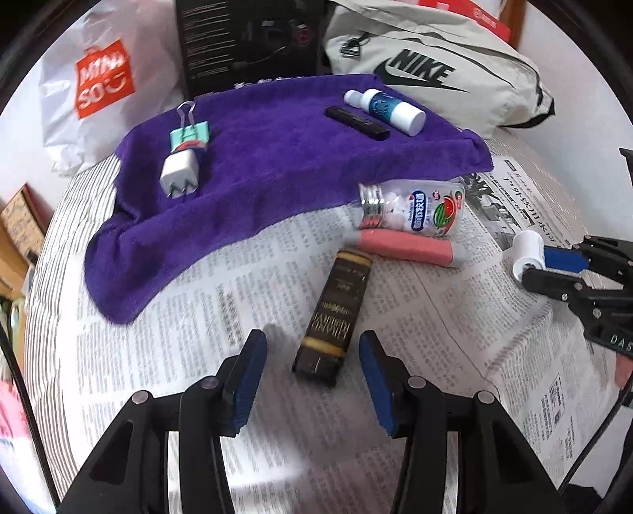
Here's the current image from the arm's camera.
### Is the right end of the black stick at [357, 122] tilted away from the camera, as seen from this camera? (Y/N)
N

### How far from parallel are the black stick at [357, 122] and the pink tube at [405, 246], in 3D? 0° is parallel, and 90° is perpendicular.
37°

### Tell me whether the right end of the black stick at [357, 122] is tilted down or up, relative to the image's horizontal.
down

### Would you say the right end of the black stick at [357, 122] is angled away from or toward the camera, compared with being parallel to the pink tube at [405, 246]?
toward the camera

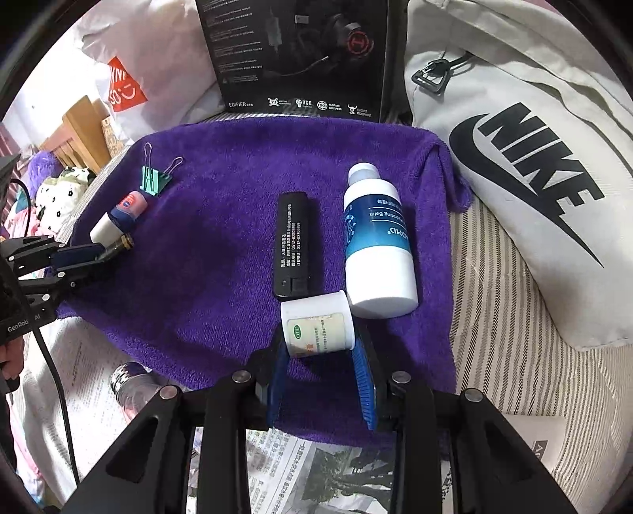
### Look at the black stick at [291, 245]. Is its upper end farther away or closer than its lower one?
farther away

